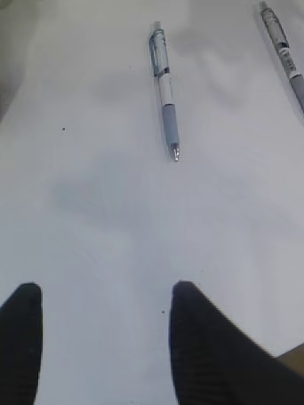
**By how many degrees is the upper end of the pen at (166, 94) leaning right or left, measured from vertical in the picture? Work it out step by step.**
Ends: upper (154, 22); lower (176, 161)
Result: left by 9 deg

